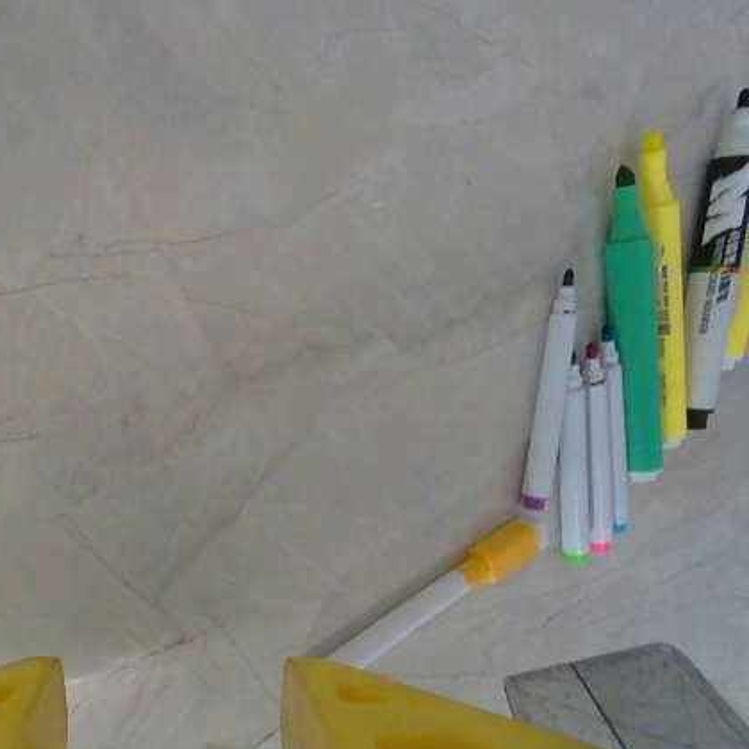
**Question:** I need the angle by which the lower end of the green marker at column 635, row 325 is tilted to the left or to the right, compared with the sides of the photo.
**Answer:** To the right by 5°.

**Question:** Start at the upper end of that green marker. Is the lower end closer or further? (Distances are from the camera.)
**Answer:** Further.

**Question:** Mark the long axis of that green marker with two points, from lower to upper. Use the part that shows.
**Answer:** column 649, row 480 and column 620, row 166

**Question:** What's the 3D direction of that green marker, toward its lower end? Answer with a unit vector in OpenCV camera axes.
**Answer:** [0.19, 0.95, 0.26]

